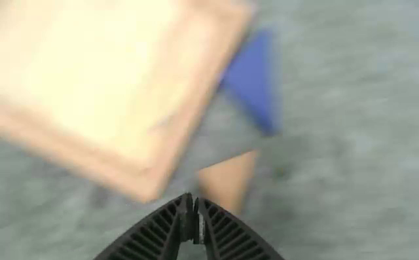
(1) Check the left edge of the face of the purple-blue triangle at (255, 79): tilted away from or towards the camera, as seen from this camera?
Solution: Towards.
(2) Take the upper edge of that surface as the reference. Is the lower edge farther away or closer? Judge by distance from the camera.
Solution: Closer.
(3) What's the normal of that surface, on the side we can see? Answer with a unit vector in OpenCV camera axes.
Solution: [0.31, -0.24, -0.92]
